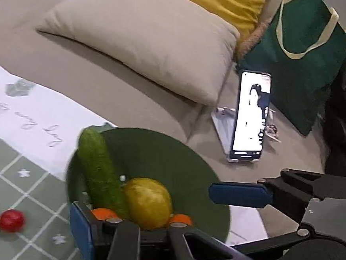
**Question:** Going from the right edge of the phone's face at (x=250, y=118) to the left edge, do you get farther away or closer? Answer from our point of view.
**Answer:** Closer

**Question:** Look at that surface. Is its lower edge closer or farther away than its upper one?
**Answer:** Farther away

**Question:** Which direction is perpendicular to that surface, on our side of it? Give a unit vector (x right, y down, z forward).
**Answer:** x=0.31, y=0.25, z=-0.92

